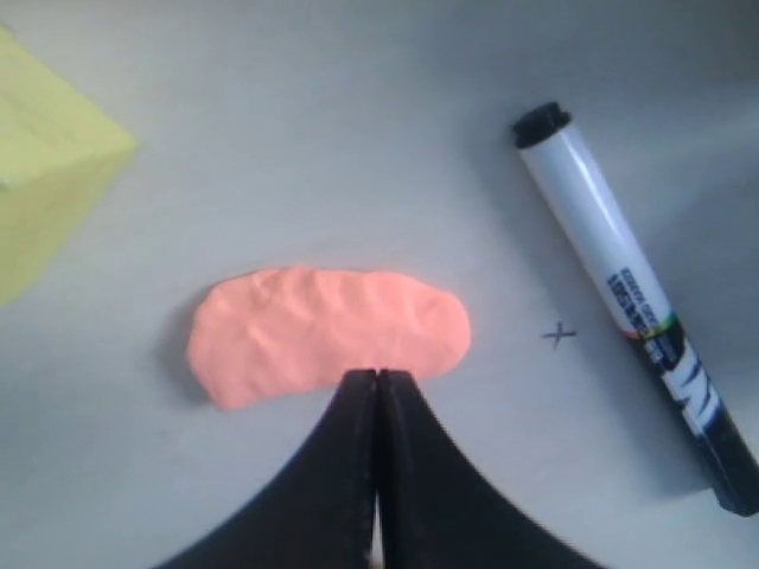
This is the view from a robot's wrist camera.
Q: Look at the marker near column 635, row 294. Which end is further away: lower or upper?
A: The lower end.
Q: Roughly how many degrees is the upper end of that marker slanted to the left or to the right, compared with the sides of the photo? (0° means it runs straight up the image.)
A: To the left by 30°.
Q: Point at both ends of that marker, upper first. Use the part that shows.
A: column 530, row 111 and column 758, row 512
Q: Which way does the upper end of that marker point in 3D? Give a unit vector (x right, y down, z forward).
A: (-0.55, -0.79, -0.27)
